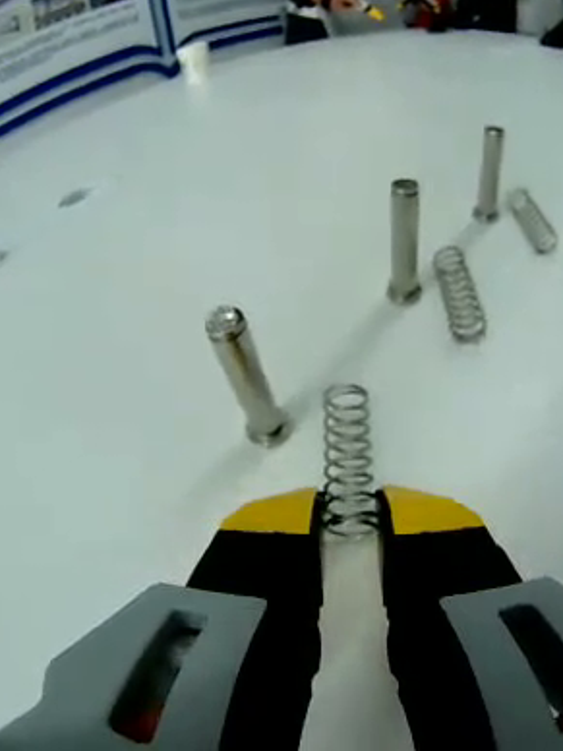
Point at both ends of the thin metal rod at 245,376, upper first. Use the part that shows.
218,307 and 274,444
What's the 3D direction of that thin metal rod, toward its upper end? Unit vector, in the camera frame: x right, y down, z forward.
[-0.19, -0.62, -0.76]
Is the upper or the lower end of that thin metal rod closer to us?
the upper end
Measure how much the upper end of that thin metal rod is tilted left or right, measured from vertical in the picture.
left by 22 deg
